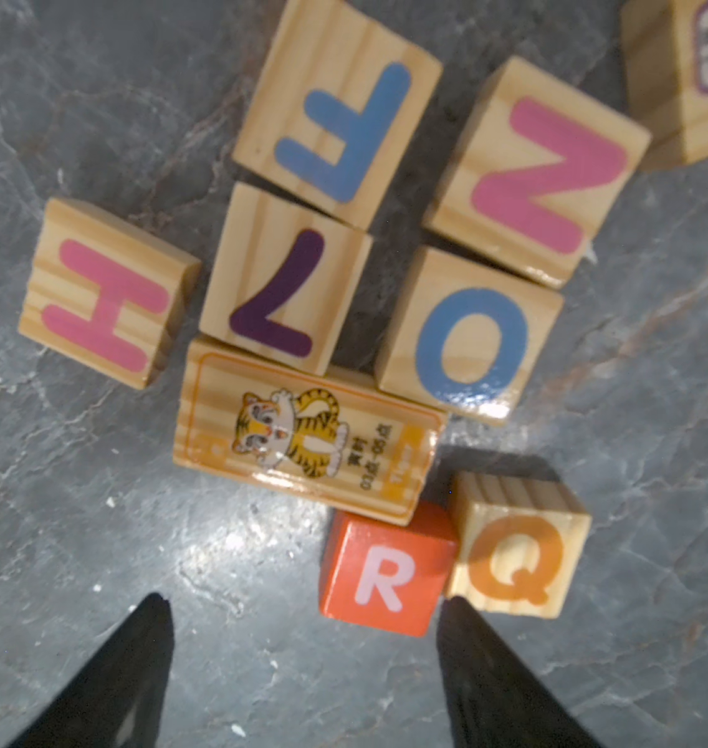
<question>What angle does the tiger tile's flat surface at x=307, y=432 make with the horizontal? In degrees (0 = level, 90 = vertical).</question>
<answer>1 degree</answer>
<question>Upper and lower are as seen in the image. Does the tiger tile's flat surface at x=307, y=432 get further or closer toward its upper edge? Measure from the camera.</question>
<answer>Closer</answer>
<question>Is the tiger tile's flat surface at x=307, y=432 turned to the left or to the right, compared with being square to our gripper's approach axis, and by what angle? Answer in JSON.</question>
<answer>{"direction": "left", "degrees": 2}</answer>
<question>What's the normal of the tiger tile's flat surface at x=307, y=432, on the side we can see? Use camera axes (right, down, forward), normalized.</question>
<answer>[0.06, 0.30, -0.95]</answer>
